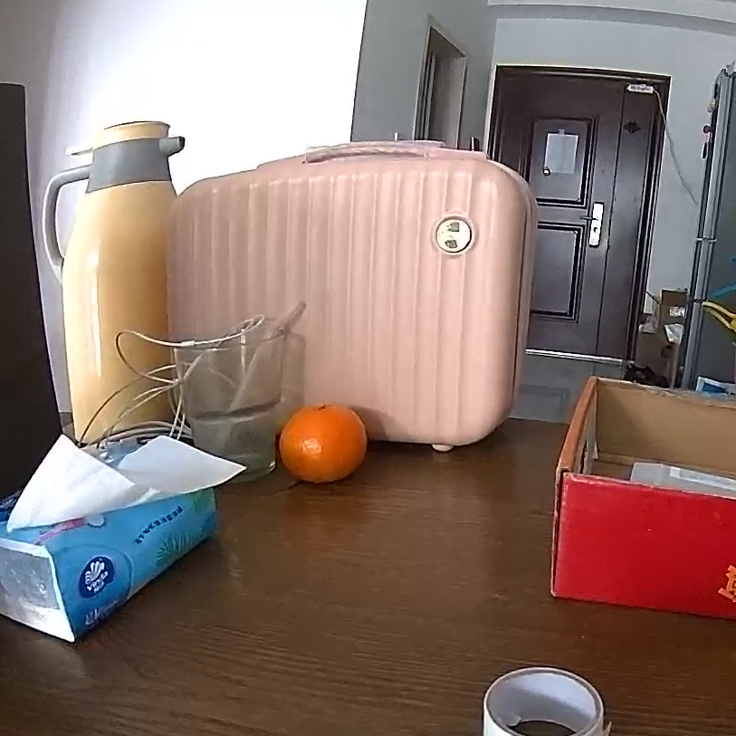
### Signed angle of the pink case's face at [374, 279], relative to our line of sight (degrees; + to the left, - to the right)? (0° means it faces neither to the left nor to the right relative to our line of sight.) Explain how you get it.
Normal (right, down, forward): (-0.31, 0.22, -0.92)
Result: 18

